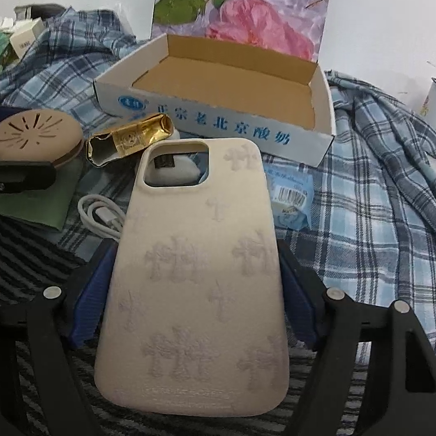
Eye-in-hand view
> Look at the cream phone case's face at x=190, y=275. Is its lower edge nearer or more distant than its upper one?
nearer
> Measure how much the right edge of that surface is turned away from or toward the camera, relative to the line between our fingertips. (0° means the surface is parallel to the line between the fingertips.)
6° toward
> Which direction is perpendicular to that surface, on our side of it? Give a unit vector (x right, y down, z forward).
[-0.02, -0.56, -0.83]
